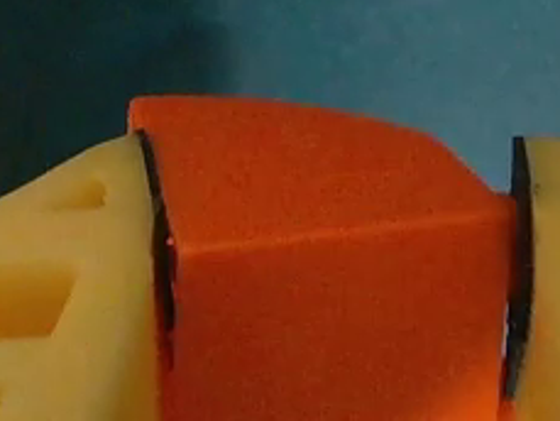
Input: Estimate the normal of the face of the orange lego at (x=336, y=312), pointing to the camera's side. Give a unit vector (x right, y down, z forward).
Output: [0.22, 0.48, -0.85]
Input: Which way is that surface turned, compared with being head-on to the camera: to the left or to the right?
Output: to the right
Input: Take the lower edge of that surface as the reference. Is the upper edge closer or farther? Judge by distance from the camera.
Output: closer
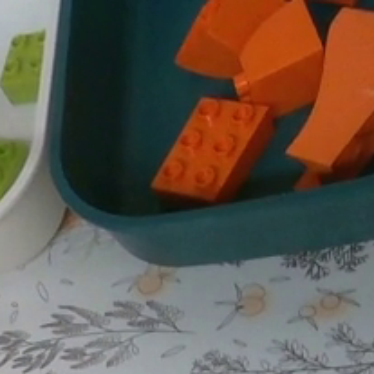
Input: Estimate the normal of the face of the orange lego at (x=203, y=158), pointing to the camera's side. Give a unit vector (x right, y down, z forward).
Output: [-0.23, -0.52, -0.83]
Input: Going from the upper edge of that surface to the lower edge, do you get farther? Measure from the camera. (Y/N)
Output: N
